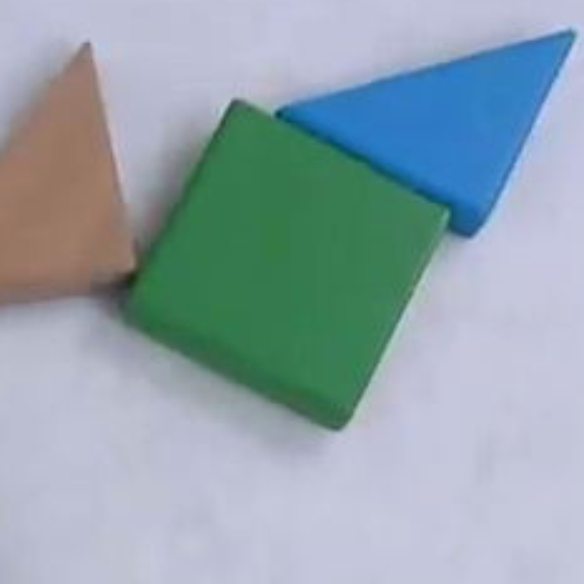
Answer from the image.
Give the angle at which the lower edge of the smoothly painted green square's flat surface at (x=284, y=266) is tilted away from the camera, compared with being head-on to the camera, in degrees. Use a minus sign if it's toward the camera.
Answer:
-22
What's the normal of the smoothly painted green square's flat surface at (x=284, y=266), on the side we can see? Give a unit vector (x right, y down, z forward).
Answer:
[0.15, -0.35, -0.92]
